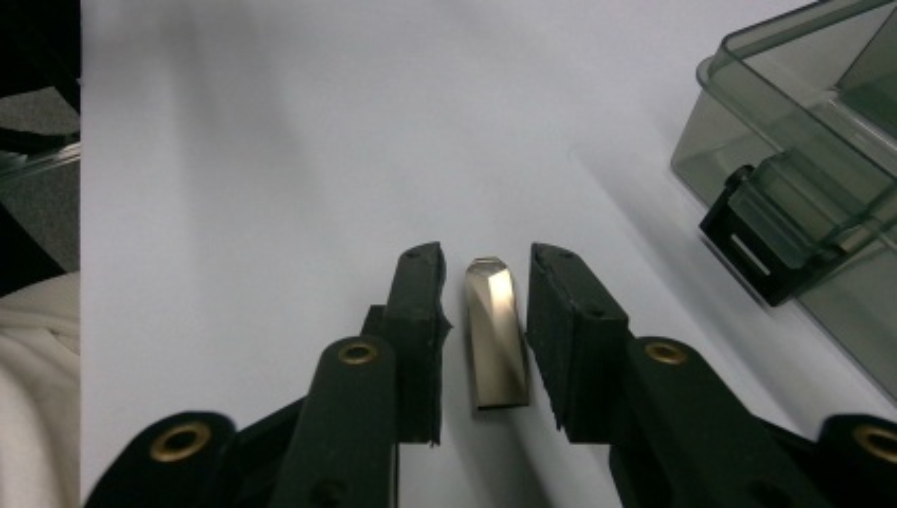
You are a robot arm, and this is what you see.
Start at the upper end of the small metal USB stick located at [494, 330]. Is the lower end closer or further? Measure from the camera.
Closer

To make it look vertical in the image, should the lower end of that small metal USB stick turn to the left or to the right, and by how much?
Turn it to the left by 7 deg

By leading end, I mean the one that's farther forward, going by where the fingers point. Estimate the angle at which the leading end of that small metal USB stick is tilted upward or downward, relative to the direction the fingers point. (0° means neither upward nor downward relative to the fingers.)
Upward by 42 deg

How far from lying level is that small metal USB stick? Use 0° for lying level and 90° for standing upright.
2 deg

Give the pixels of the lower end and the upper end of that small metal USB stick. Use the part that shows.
[504, 407] and [484, 258]

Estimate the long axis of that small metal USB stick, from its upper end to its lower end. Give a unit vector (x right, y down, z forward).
(0.07, 0.87, -0.50)

